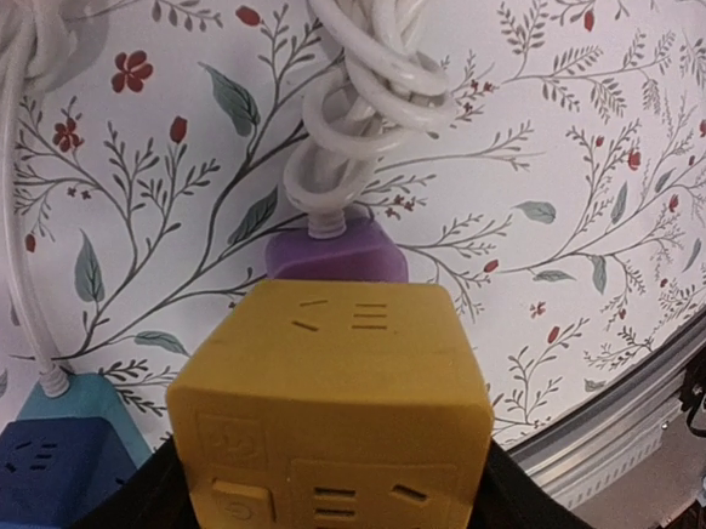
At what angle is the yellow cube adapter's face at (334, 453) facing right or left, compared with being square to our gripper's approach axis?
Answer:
Left by 6 deg.
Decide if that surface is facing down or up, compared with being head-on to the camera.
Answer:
Down.
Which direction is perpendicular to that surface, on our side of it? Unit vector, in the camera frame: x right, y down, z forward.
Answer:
(-0.05, 0.25, -0.97)
